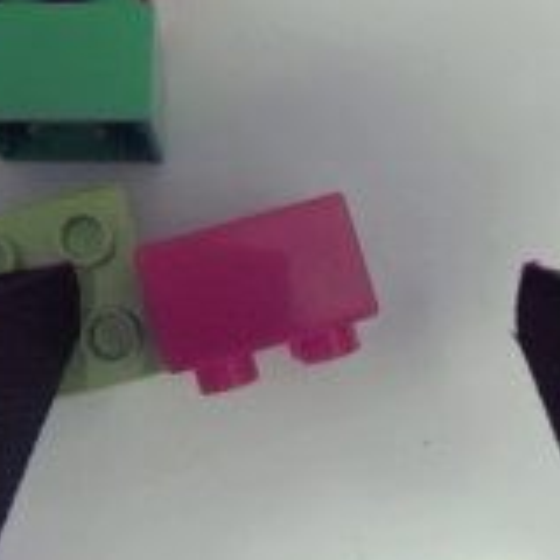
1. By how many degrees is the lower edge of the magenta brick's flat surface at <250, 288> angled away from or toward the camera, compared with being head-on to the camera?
4° away
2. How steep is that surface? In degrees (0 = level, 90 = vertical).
7°
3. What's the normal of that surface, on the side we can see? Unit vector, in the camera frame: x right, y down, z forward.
x=0.02, y=0.05, z=-1.00
